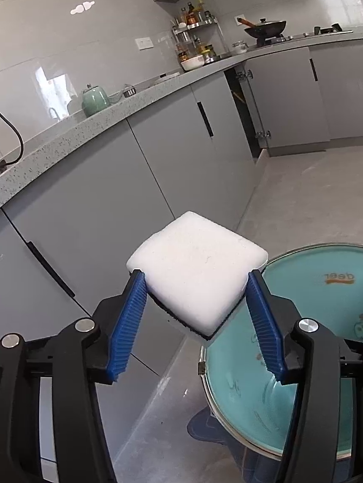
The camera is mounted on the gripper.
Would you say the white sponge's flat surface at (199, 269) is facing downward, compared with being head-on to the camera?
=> nope
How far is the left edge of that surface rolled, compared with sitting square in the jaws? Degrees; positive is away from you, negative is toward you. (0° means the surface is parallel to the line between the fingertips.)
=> 3
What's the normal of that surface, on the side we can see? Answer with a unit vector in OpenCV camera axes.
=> [-0.07, -0.65, -0.76]
